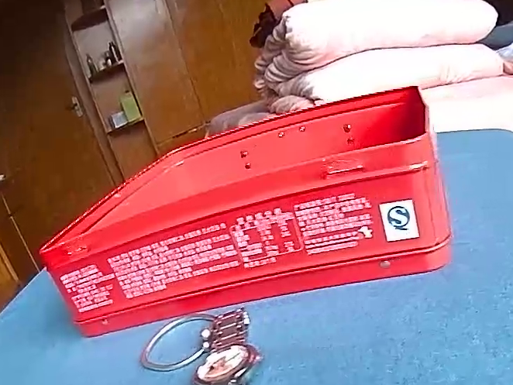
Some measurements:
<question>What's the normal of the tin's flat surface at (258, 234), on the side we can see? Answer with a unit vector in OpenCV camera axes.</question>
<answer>[-0.27, 0.32, -0.91]</answer>
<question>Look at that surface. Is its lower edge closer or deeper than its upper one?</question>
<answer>Deeper</answer>
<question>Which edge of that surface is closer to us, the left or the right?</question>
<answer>Right</answer>
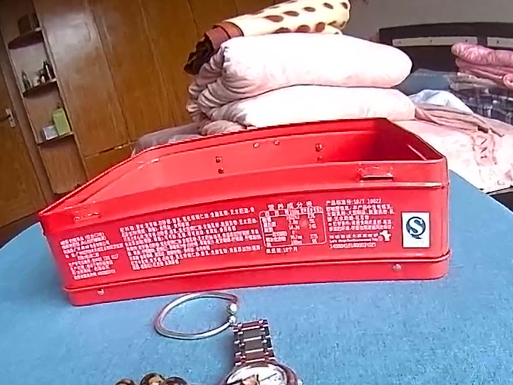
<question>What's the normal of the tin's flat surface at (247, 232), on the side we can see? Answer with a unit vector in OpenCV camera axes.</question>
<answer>[-0.12, 0.26, -0.96]</answer>
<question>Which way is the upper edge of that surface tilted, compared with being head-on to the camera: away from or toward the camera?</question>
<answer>Toward</answer>
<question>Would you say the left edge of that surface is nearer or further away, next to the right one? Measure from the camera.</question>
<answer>Further away</answer>
